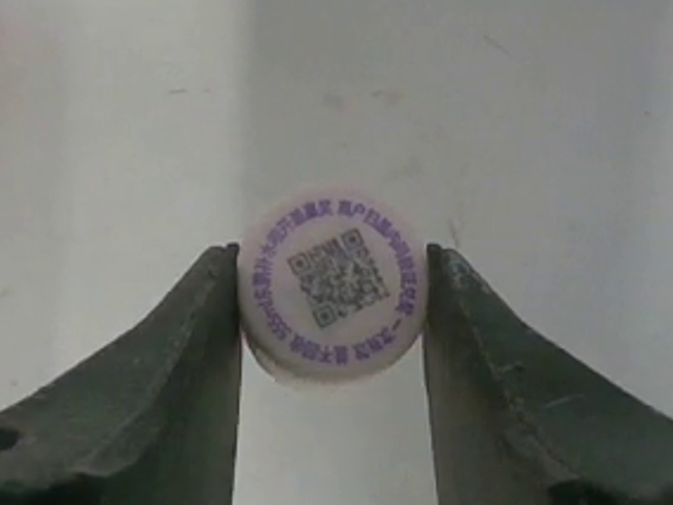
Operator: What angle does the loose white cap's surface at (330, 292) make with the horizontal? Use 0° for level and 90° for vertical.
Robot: 41°
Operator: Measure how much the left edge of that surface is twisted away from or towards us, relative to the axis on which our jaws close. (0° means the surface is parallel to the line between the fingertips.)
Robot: 4° towards us
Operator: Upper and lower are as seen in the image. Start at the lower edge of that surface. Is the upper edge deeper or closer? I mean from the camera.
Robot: deeper
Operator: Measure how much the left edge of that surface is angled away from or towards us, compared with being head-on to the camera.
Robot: 3° towards us
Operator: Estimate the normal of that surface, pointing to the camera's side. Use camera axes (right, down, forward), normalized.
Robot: [0.06, -0.21, -0.98]
